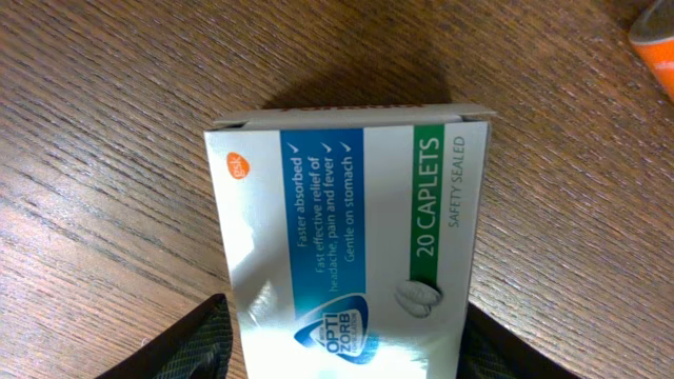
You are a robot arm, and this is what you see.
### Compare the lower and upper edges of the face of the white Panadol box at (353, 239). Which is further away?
Lower.

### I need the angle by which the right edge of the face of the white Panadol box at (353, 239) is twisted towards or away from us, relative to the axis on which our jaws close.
Towards by 3°.

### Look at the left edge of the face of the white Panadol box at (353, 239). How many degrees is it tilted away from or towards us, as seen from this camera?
0°.

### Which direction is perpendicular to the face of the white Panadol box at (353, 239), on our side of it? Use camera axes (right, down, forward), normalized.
x=-0.05, y=0.35, z=-0.94

